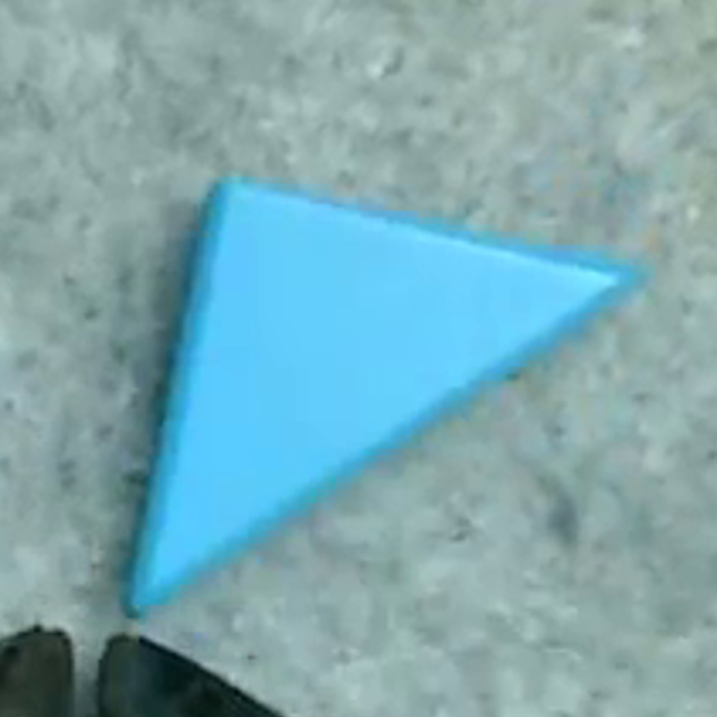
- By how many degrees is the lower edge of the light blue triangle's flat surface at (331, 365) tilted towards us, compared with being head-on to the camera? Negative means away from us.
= 1
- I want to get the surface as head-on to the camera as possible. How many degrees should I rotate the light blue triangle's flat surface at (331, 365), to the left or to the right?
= Turn it 8° to the left
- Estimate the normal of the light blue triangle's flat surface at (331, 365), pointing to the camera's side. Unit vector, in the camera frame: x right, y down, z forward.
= (0.15, -0.03, -0.99)
